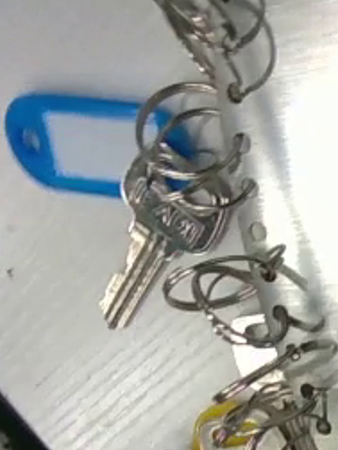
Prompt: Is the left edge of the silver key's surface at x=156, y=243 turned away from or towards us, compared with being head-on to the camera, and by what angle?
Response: 41 degrees away

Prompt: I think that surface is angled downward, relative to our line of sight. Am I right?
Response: yes

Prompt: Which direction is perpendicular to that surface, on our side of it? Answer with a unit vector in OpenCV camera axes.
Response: [-0.63, 0.15, -0.76]

